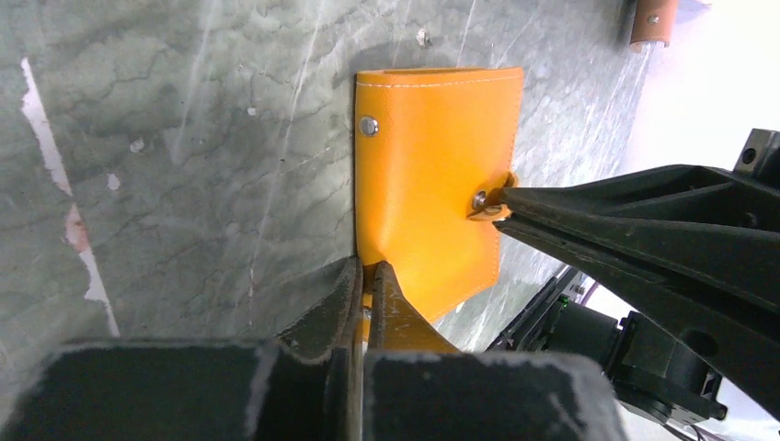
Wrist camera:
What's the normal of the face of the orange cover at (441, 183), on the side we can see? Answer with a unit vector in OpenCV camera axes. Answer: [0.62, 0.36, -0.70]
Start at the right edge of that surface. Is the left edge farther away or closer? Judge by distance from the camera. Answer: Closer
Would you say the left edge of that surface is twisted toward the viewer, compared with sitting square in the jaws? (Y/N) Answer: Y
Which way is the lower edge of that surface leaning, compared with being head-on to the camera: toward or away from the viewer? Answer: Away
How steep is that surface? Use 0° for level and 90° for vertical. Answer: 11°
